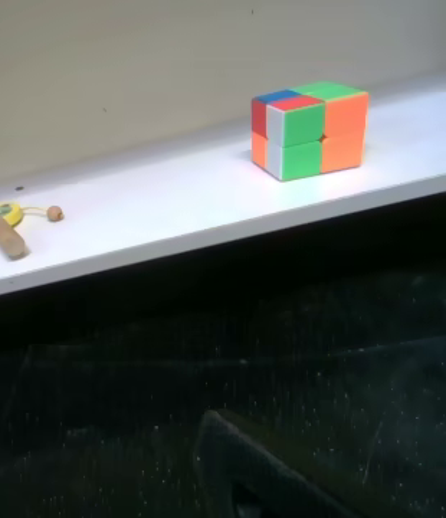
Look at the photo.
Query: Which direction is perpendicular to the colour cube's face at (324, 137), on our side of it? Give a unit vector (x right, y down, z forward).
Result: (0.28, 0.54, -0.80)
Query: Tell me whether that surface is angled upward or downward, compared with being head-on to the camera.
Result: downward
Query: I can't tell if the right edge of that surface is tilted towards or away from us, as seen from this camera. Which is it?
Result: away from us
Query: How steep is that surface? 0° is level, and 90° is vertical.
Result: 88 deg
